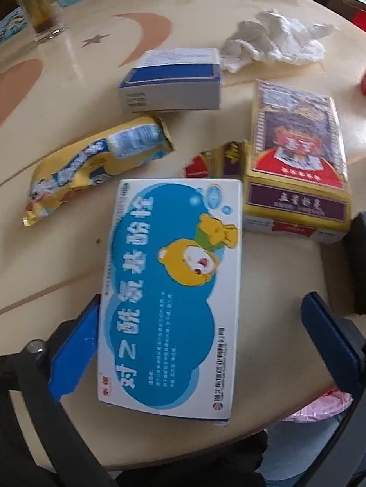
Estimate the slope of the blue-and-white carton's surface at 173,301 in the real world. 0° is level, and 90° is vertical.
3°

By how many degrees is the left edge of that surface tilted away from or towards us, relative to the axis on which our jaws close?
3° away

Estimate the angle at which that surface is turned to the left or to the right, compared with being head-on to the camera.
10° left

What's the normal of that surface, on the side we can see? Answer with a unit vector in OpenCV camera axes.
x=-0.14, y=-0.28, z=-0.95

